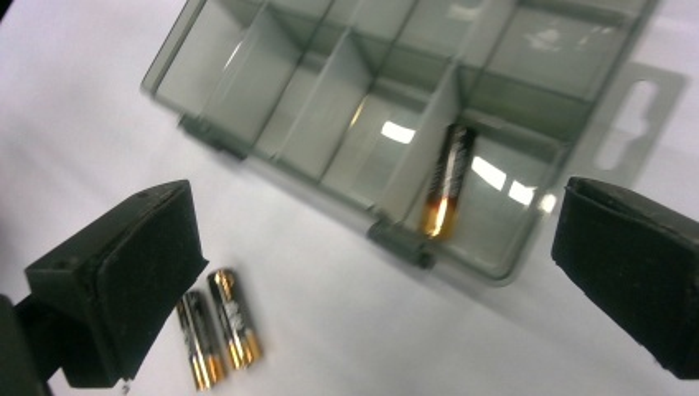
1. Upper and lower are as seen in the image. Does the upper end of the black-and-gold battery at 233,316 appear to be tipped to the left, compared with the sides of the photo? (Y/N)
Y
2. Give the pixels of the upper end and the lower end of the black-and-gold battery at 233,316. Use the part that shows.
219,270 and 248,365
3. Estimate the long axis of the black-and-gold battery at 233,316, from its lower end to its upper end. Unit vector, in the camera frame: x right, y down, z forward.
(-0.39, -0.87, 0.30)
